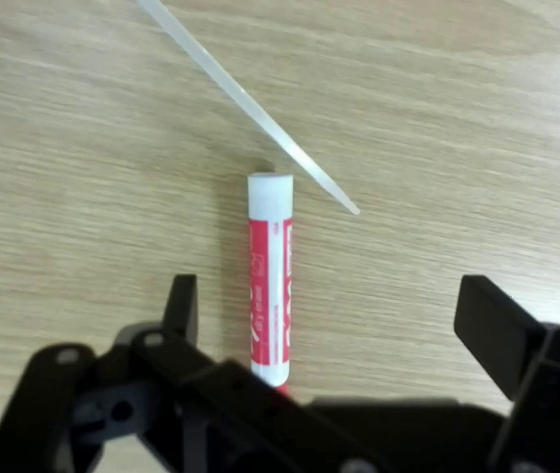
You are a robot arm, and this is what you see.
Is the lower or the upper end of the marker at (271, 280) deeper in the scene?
Lower.
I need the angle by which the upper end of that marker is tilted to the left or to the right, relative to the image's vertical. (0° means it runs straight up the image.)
1 degree right.
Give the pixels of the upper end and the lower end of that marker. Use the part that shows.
(272, 172) and (270, 392)
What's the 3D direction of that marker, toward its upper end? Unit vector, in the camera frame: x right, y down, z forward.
x=0.01, y=-0.97, z=-0.23
